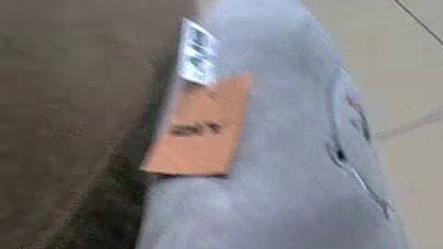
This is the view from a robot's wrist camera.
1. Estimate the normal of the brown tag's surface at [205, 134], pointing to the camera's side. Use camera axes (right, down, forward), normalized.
[-0.27, -0.61, -0.74]
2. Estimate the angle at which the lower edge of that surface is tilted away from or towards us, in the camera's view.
39 deg towards us
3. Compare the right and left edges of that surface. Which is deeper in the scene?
the left edge
